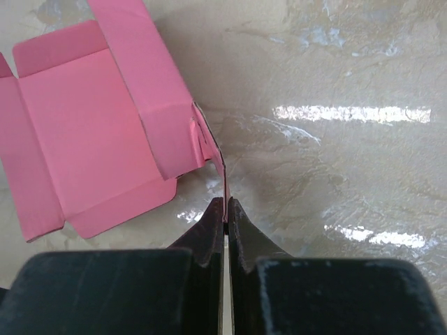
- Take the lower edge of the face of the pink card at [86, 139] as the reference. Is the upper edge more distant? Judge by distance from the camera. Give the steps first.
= Normal (right, down, forward): [0.01, -0.27, -0.96]
Result: yes
